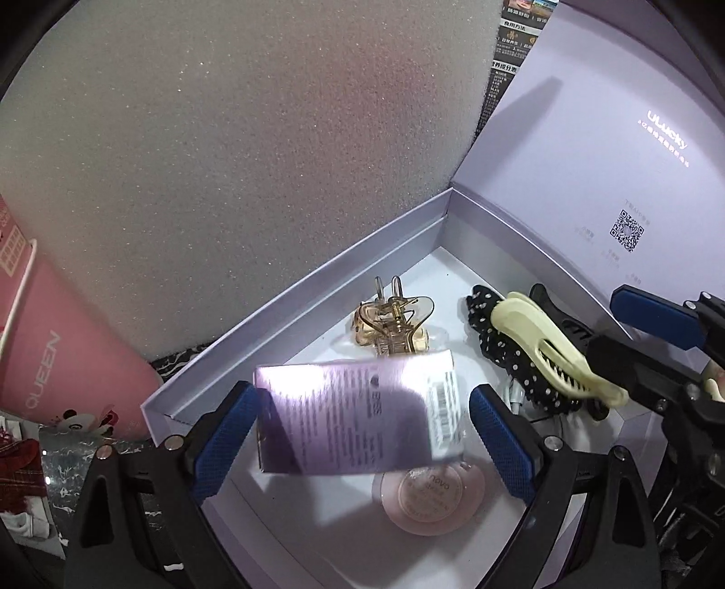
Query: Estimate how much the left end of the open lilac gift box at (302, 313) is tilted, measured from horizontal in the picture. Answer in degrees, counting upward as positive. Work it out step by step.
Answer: Ends: left (146, 431); right (465, 203)
Result: -36
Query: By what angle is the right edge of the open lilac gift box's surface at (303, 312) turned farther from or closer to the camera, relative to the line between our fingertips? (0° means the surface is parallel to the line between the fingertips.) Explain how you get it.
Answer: Normal (right, down, forward): (0.67, 0.55, -0.50)
Line between the fingertips: (1.00, 0.01, 0.02)
Result: Farther by 42°.
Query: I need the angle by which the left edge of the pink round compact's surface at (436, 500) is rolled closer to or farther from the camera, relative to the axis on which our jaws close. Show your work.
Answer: Normal (right, down, forward): (-0.05, -0.52, -0.85)
Line between the fingertips: (1.00, 0.01, 0.02)
Result: Farther by 4°.
